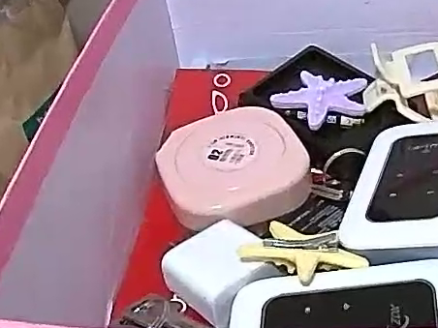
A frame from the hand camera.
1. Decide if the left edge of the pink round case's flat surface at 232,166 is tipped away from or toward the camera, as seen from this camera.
Away
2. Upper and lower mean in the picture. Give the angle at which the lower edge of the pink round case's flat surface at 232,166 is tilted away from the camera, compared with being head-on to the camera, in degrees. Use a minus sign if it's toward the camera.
-48
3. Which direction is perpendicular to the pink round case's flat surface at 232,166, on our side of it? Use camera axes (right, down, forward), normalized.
[-0.17, -0.74, -0.65]
